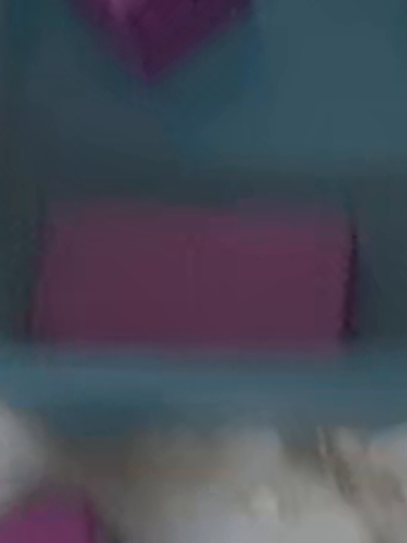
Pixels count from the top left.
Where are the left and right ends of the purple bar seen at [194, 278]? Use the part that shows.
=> [32, 273] and [353, 282]
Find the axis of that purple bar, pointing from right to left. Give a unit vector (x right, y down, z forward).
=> (-0.98, -0.03, 0.18)
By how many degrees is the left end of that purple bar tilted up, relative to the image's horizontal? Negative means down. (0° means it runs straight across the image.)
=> 2
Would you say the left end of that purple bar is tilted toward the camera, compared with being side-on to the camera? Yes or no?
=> no
